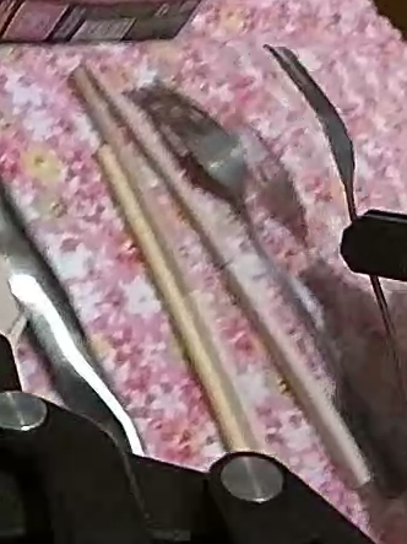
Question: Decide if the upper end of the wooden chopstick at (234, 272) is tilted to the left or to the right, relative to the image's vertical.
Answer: to the left

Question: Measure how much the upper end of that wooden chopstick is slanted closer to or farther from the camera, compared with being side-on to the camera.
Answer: 2 degrees farther from the camera

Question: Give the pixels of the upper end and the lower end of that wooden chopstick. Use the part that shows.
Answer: (89, 60) and (364, 488)

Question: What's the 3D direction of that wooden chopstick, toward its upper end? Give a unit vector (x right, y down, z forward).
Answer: [-0.56, -0.83, 0.05]

